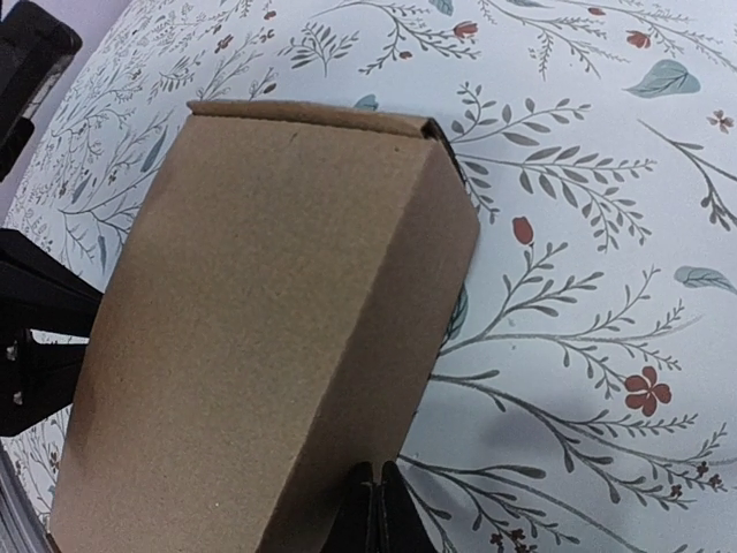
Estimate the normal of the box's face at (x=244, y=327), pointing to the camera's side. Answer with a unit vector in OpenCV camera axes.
[-0.36, -0.27, -0.89]
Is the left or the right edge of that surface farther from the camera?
left
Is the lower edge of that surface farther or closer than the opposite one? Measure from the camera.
closer
